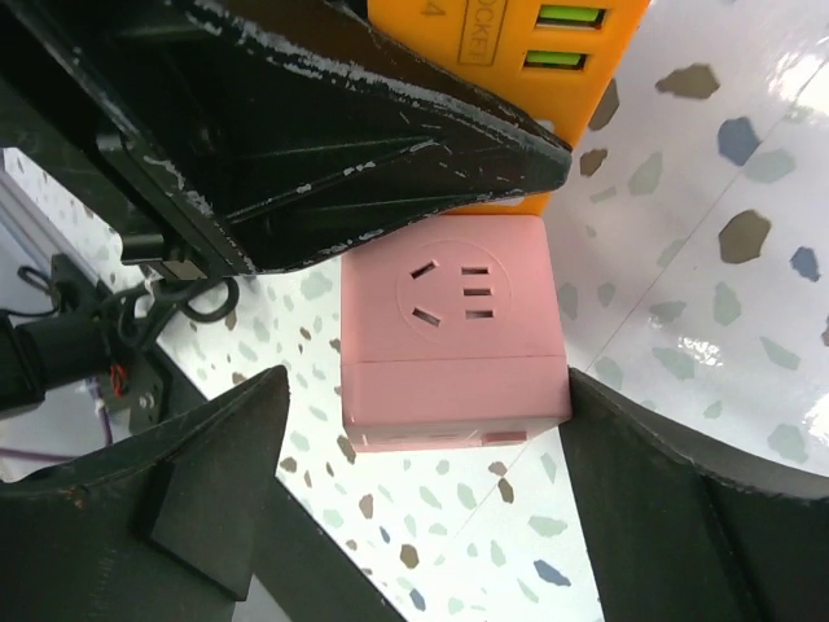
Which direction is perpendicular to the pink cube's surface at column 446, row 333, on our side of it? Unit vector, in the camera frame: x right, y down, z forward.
(0.11, -0.34, -0.93)
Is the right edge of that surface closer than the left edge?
no
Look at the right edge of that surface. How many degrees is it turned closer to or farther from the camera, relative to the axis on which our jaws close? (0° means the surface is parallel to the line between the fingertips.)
7° farther
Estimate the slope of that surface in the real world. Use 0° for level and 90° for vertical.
54°
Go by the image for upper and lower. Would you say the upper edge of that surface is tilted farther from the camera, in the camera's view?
yes
